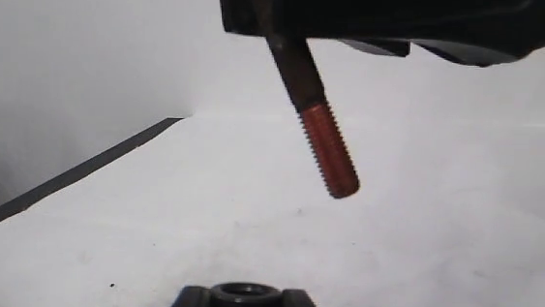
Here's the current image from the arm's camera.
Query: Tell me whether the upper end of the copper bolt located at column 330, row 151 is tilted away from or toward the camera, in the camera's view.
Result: Toward the camera
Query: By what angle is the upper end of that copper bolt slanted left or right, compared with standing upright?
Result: Left by 17 degrees
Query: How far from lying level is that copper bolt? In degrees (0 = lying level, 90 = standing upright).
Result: 72 degrees
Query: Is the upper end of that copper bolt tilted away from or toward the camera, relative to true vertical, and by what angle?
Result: Away from the camera by 8 degrees
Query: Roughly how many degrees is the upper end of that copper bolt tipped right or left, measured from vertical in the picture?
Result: Left by 21 degrees
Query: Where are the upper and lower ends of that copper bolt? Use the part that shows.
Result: column 313, row 106 and column 347, row 196
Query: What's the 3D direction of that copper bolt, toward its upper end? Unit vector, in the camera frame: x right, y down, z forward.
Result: x=-0.37, y=-0.91, z=-0.18
